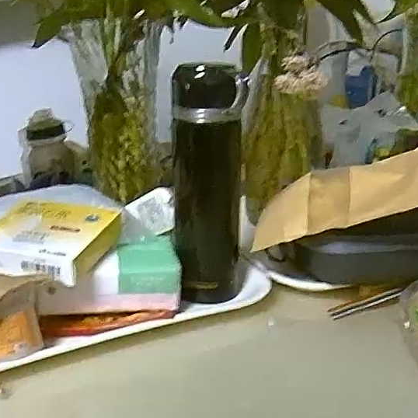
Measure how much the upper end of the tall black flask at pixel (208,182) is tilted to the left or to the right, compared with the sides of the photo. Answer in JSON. {"direction": "left", "degrees": 1}
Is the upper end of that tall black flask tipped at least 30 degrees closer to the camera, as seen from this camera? No.
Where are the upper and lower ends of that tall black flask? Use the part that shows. (205,63) and (211,302)
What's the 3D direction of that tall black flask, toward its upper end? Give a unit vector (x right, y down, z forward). (-0.02, -0.95, -0.30)
